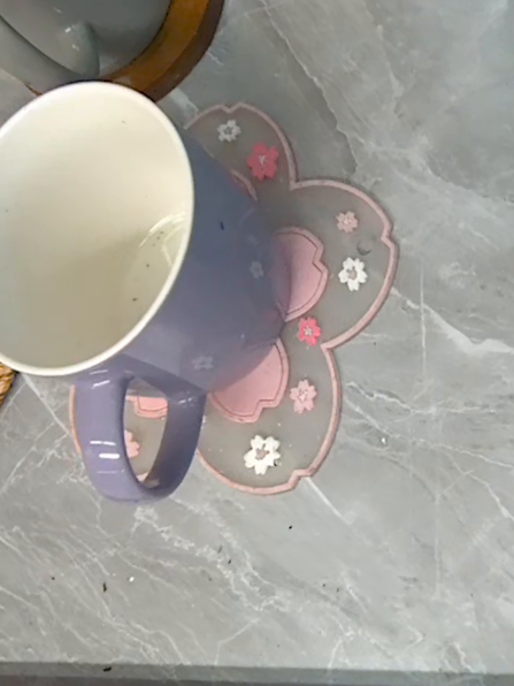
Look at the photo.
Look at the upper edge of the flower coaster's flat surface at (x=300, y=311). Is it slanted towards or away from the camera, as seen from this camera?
Away
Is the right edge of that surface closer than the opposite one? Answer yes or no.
Yes
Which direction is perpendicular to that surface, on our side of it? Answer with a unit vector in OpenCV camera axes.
(-0.42, -0.19, -0.89)
